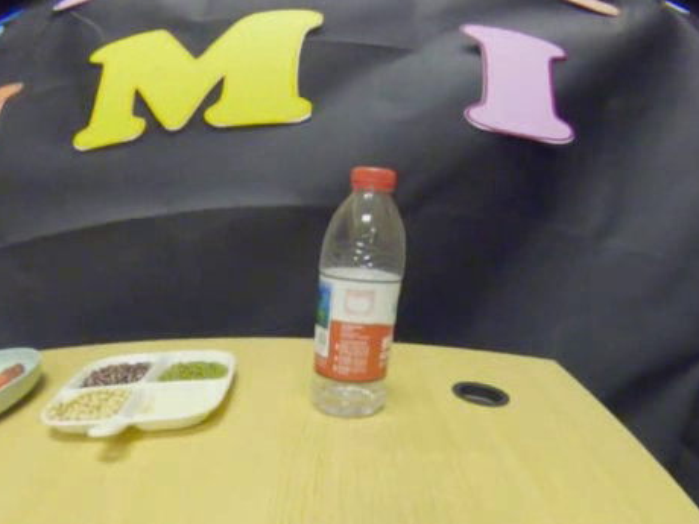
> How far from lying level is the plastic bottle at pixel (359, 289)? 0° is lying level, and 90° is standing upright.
86°
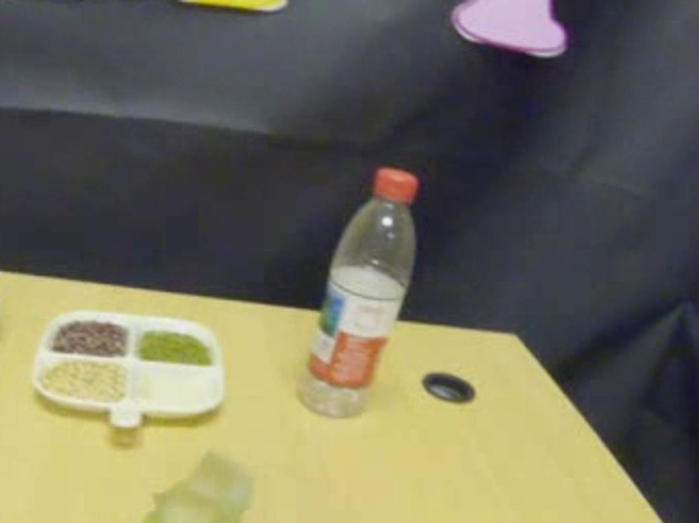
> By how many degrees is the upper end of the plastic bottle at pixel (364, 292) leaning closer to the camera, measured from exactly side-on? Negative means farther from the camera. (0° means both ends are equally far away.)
16
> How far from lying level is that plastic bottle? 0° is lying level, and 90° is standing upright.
84°
